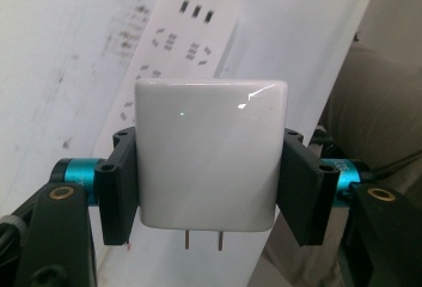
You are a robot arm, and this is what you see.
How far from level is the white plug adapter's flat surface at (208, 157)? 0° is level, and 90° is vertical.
14°
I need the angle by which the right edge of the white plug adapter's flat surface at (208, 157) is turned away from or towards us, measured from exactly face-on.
2° away from us
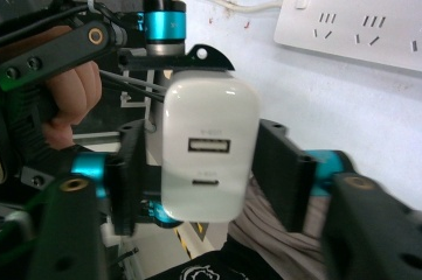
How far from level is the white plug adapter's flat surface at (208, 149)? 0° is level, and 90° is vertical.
59°
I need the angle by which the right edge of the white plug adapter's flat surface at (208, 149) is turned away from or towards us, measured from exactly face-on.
7° away from us
